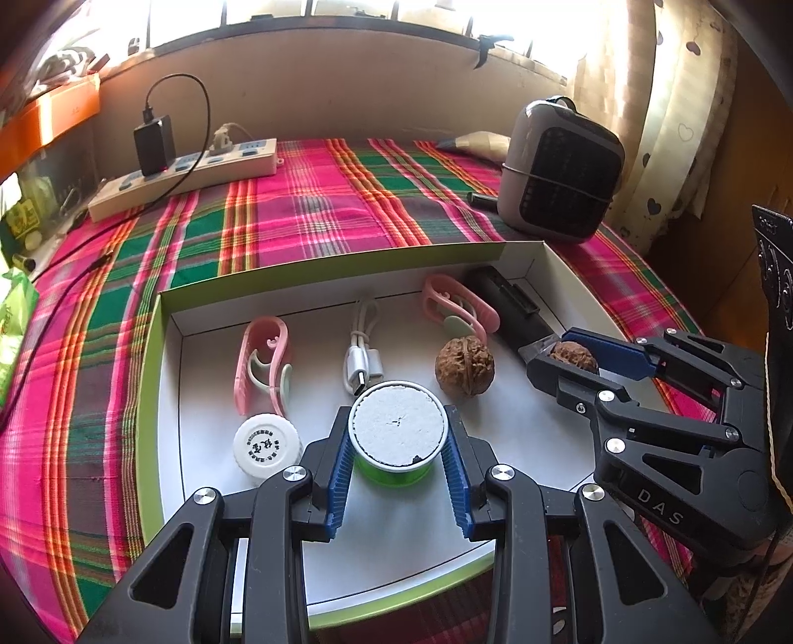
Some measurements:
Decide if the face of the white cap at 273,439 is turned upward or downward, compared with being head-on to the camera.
Up
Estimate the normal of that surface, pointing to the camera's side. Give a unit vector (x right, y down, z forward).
(0.16, -0.65, -0.75)
